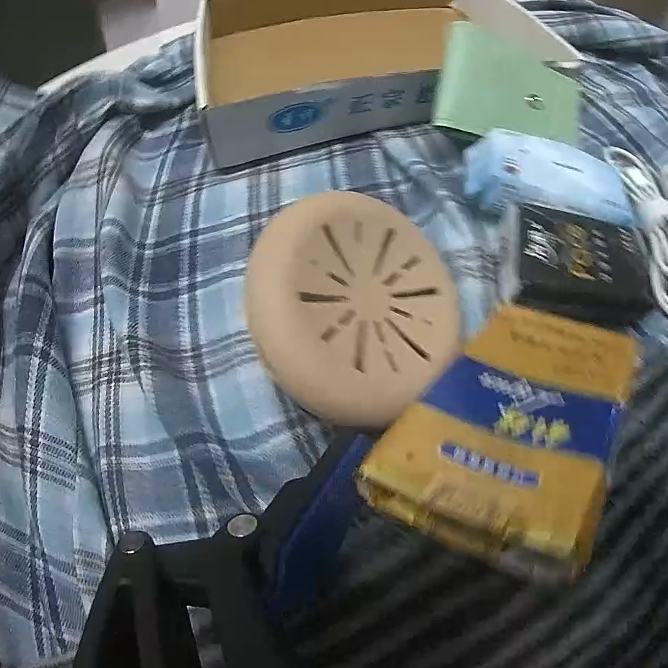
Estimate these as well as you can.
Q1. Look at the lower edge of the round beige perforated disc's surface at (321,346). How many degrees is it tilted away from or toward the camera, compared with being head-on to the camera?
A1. 19 degrees toward the camera

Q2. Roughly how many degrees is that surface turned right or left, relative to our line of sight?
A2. 24 degrees right

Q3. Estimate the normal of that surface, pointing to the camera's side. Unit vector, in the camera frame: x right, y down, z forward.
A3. [0.42, -0.33, -0.85]

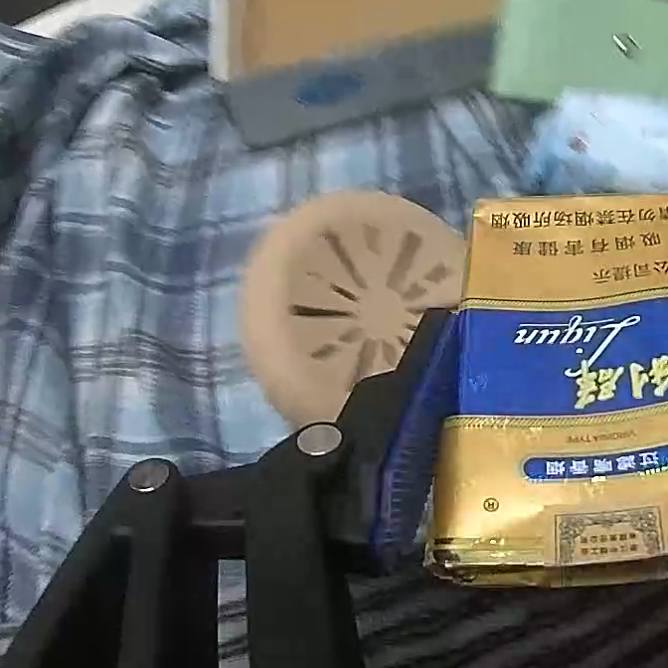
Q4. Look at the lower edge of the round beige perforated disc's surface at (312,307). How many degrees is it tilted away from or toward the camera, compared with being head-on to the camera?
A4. 22 degrees toward the camera

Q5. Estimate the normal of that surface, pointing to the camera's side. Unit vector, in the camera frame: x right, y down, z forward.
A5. [0.33, -0.32, -0.89]

